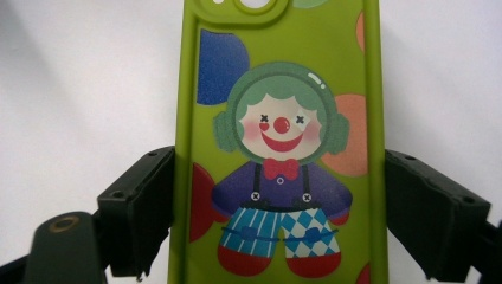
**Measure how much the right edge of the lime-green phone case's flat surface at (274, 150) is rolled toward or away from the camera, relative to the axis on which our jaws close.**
0°.

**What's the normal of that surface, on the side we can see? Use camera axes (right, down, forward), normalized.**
[0.00, -0.13, -0.99]

